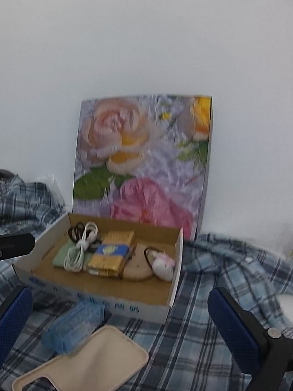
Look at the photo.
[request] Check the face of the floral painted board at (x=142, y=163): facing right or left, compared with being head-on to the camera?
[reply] left
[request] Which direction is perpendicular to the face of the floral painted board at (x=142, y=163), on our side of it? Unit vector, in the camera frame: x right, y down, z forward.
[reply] (-0.35, 0.07, -0.94)
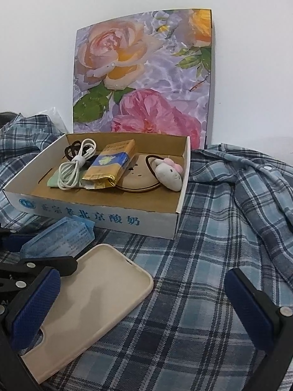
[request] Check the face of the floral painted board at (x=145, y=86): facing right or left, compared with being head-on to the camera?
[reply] left
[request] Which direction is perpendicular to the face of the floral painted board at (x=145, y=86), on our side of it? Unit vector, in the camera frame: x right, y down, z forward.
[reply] (-0.40, 0.36, -0.84)
